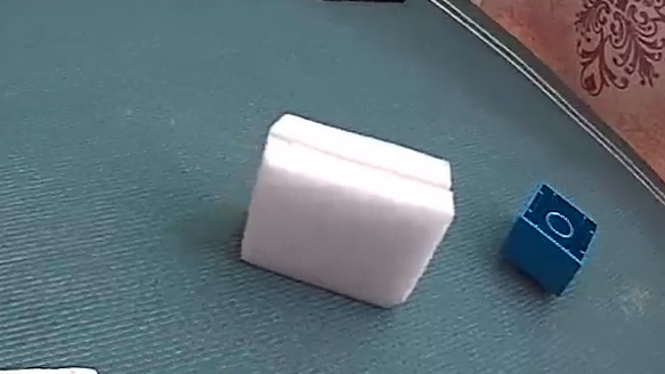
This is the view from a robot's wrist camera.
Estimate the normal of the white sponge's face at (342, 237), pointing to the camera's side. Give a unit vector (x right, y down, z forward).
(-0.09, 0.59, -0.80)
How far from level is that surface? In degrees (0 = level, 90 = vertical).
89 deg
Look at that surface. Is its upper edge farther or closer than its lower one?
closer
